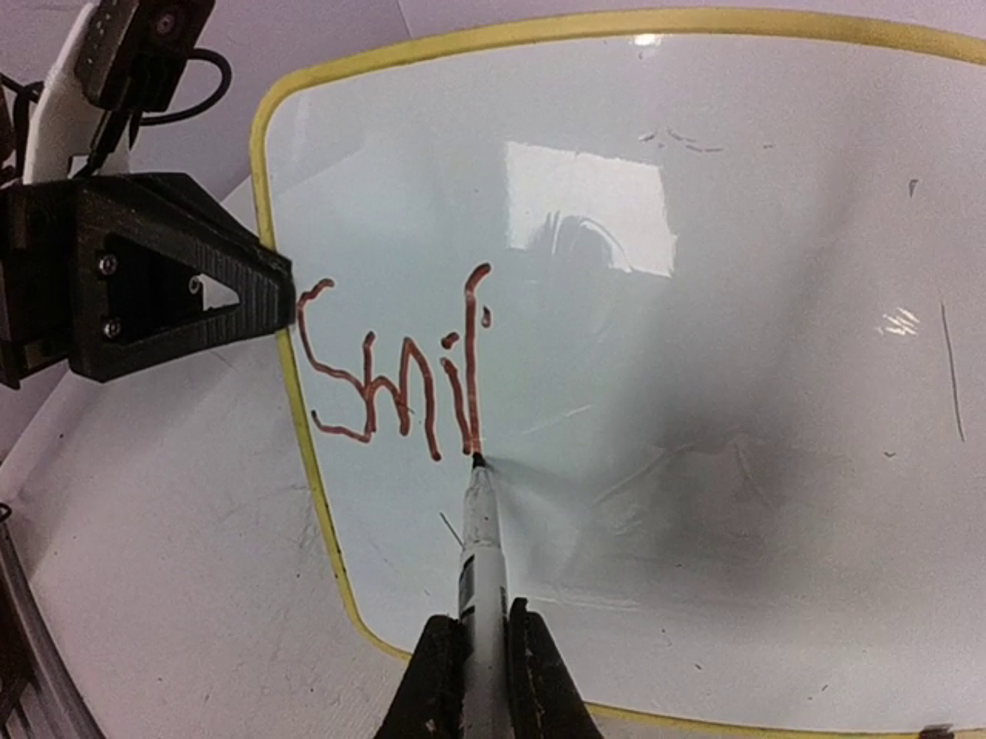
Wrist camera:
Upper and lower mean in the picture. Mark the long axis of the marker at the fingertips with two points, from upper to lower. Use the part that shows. [477, 453] and [489, 738]
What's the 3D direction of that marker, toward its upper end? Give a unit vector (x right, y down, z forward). [-0.04, -0.28, 0.96]
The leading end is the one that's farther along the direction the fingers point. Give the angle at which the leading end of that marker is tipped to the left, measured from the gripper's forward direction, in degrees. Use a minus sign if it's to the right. 1
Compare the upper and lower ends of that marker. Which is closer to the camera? the lower end
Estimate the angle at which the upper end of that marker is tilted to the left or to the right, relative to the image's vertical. 2 deg to the left
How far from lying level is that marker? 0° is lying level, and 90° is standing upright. 36 deg
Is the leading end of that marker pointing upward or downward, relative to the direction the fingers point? downward
